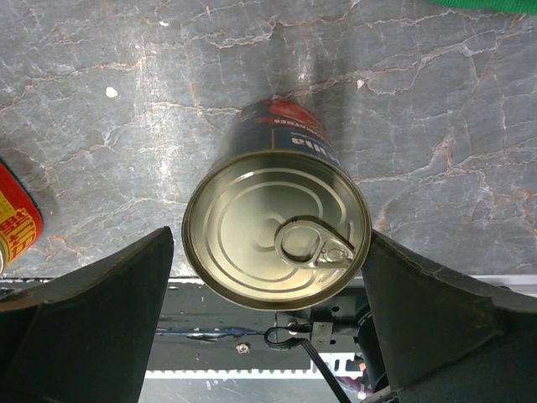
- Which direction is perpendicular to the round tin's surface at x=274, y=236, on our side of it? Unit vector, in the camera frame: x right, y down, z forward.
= (0.00, 0.44, -0.90)
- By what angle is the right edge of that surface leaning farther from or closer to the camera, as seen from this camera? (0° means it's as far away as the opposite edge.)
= Farther from the camera by 1 degree
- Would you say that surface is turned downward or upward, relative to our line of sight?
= Downward
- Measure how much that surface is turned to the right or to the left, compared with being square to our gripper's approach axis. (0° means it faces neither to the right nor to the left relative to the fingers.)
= 0 degrees
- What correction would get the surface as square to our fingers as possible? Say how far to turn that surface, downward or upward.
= Turn it downward by 25 degrees
